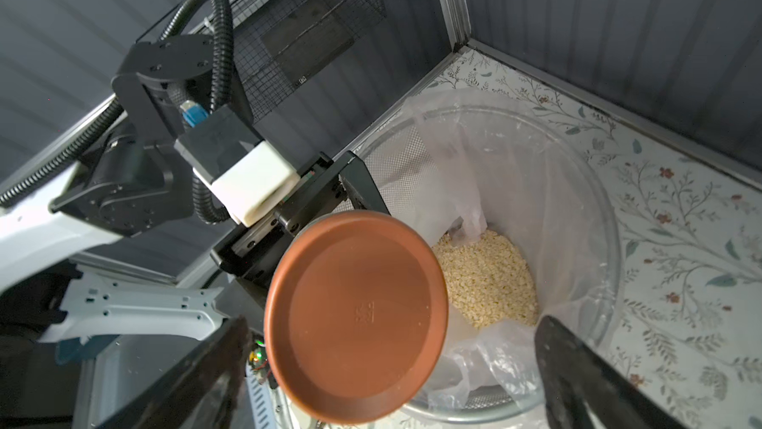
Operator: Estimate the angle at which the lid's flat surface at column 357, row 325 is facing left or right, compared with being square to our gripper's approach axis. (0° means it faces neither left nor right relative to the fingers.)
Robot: right by 14°
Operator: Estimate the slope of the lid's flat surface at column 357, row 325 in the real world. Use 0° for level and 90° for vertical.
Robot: 46°
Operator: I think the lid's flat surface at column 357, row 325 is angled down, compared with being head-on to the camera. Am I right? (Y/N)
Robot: Y
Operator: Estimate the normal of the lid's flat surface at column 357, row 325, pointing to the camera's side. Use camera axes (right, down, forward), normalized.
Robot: (0.16, 0.10, -0.98)
